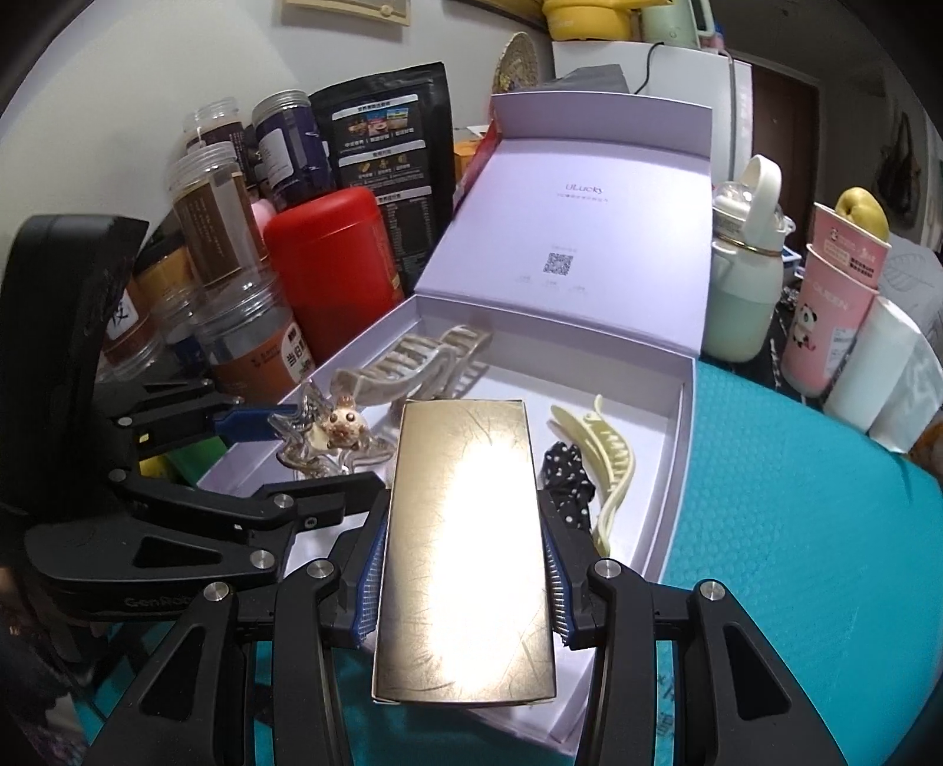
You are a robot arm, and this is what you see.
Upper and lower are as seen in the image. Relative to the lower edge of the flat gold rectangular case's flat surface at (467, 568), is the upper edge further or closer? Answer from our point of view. further
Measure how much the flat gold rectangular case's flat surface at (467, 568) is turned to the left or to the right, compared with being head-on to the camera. to the left by 2 degrees
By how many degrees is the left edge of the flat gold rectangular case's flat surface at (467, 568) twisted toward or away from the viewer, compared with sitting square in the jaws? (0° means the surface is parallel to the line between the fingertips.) away from the viewer by 3 degrees
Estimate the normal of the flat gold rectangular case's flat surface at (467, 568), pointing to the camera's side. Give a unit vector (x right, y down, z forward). [-0.03, -0.70, -0.71]
